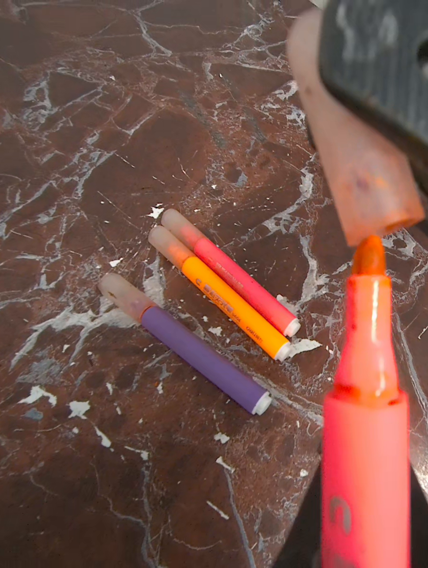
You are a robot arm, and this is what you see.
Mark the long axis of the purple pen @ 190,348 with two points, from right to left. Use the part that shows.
267,408 and 101,278

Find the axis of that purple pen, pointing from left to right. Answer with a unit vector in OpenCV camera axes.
(0.71, 0.57, -0.41)

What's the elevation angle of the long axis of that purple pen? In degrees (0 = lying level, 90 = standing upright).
0°

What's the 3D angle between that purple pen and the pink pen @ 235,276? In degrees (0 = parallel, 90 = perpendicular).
5°

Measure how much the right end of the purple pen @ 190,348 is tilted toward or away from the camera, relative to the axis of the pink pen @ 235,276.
1° away

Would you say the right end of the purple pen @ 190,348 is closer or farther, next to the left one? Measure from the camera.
closer

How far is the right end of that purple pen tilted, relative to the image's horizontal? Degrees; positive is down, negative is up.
38

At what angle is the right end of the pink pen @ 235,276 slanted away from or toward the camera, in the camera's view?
26° toward

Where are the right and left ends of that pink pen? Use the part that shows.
296,332 and 164,212

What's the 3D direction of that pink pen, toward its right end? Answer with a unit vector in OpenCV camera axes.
(0.65, 0.62, -0.44)

